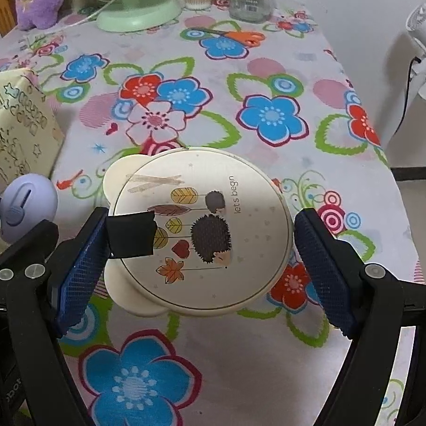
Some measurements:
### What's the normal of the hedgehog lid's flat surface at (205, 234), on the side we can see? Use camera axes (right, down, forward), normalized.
x=0.13, y=-0.42, z=-0.90

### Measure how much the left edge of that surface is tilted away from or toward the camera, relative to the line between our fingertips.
toward the camera by 6 degrees

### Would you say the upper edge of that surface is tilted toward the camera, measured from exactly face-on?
no

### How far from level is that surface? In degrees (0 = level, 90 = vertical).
9 degrees

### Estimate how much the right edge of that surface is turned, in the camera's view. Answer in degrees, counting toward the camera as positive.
-7

